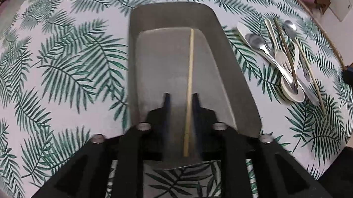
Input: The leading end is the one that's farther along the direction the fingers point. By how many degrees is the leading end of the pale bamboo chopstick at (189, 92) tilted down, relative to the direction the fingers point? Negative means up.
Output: -40
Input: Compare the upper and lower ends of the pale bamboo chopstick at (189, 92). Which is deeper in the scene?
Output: the upper end
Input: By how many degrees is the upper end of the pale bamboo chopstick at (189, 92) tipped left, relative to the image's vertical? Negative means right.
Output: -3
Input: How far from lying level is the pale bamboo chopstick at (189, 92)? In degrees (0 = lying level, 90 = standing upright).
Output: 0°
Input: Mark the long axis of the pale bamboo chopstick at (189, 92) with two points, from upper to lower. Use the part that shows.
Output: (192, 28) and (185, 156)
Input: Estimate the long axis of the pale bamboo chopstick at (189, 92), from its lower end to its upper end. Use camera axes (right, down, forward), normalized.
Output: (0.08, -0.94, 0.34)
